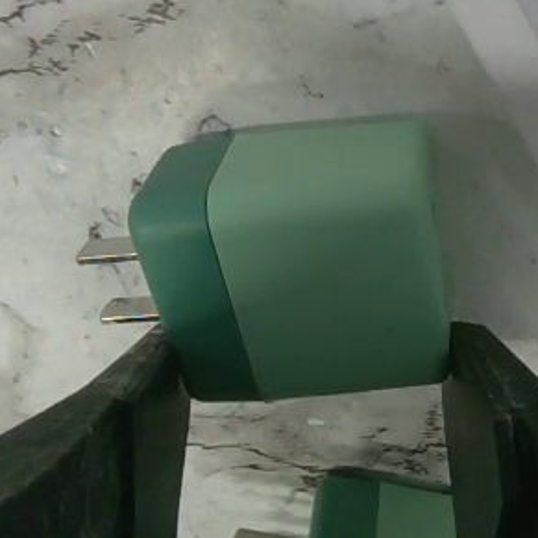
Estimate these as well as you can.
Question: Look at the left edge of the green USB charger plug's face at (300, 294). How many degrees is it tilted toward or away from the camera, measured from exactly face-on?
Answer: Away by 7 degrees.

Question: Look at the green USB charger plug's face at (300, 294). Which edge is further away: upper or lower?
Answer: Lower.

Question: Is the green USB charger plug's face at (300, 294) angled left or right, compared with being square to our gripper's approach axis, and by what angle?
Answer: Left by 3 degrees.

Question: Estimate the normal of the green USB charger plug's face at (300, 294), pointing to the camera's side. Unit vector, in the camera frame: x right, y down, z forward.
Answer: (-0.13, 0.52, -0.84)

